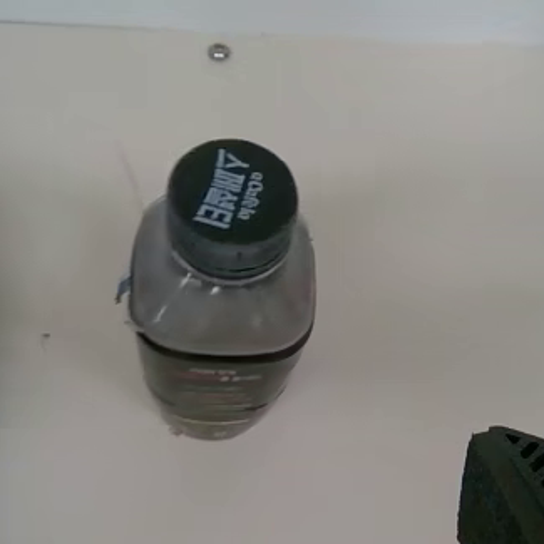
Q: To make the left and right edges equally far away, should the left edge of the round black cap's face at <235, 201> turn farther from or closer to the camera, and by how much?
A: turn it 5 degrees farther from the camera
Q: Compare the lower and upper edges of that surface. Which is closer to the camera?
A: lower
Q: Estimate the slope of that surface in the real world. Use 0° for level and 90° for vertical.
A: 1 degree
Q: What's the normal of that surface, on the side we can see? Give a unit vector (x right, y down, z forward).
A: [0.12, -0.50, -0.86]
